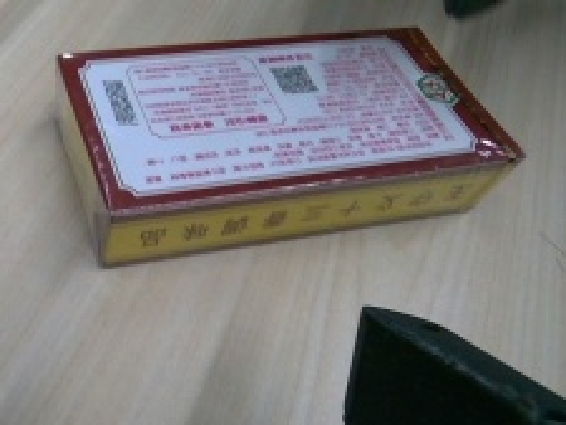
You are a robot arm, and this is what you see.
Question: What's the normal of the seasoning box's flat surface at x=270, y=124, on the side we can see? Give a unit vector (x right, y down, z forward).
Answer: [0.35, -0.62, -0.70]

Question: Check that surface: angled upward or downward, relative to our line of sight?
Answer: Up

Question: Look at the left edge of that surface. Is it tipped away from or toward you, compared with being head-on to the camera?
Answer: Toward

